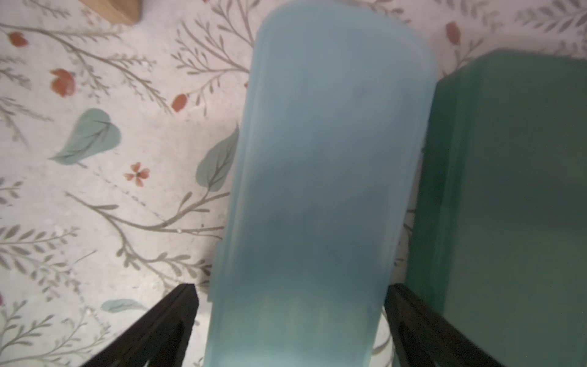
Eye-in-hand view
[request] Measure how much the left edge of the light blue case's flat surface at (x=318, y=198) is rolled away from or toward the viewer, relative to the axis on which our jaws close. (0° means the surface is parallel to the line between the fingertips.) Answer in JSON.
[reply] {"direction": "toward", "degrees": 2}
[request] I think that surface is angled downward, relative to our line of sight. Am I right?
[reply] Yes
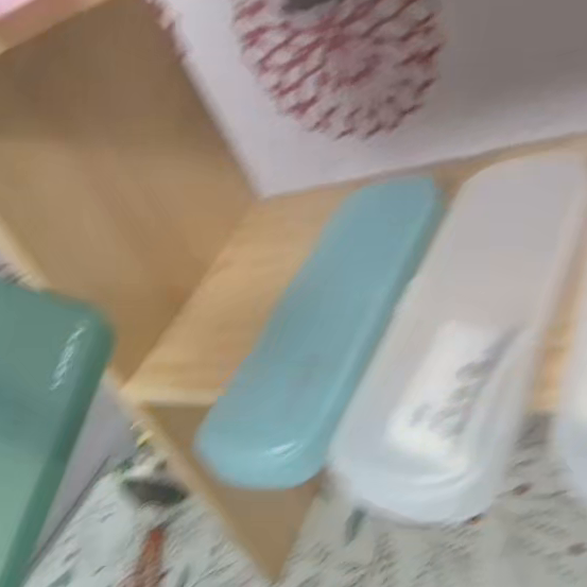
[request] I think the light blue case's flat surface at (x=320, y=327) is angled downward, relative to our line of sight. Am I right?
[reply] No
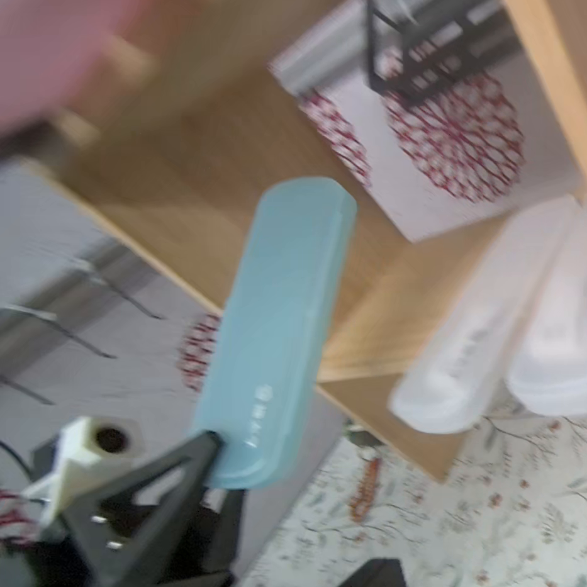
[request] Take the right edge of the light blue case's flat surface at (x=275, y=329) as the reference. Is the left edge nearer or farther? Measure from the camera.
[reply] Farther
